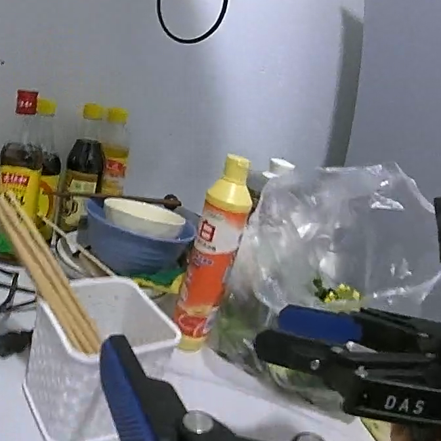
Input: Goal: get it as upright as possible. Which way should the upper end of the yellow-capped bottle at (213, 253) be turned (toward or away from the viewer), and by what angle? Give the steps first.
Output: Ends: upper (236, 155); lower (181, 350)
Axis, lower to upper (right, down, forward): (0.25, -0.93, -0.26)
Up: (0.27, -0.92, -0.29)
Result: Turn it 2 degrees toward the viewer.
